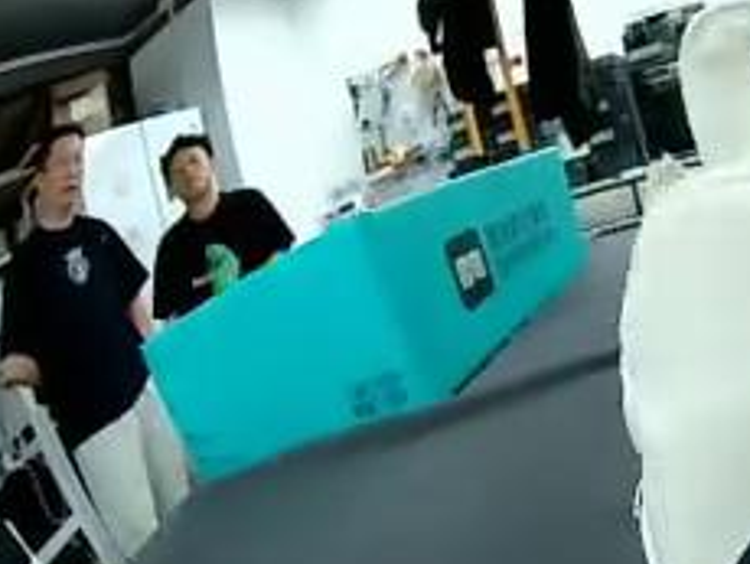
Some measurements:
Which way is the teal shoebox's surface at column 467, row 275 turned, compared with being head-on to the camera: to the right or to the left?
right
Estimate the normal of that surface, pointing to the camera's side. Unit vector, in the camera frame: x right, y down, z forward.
x=0.73, y=-0.28, z=-0.62
